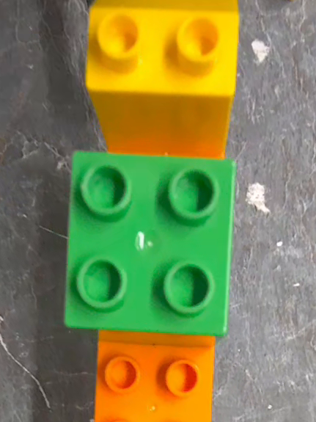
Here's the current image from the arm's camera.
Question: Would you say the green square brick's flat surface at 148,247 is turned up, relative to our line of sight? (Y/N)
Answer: Y

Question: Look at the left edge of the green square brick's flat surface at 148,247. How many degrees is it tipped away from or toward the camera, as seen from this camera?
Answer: 5 degrees away from the camera

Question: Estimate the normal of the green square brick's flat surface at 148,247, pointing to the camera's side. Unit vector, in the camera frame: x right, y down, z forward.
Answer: (-0.07, -0.29, -0.95)

